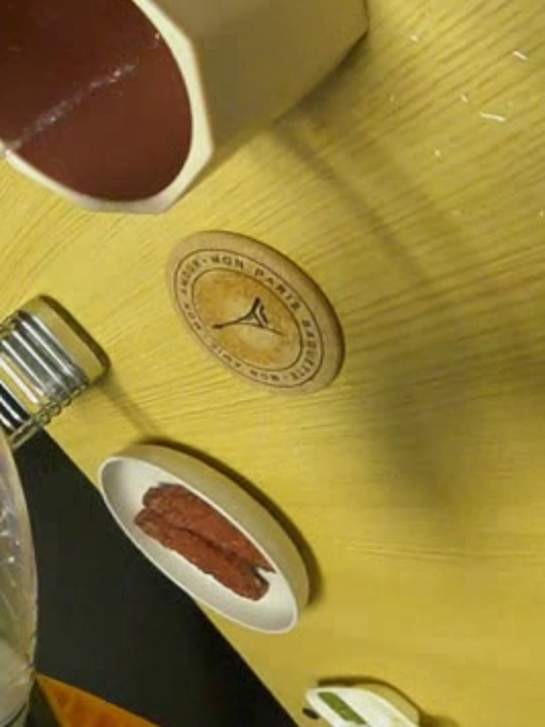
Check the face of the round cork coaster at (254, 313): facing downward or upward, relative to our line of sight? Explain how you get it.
Normal (right, down, forward): x=-0.59, y=0.60, z=-0.54
Result: downward
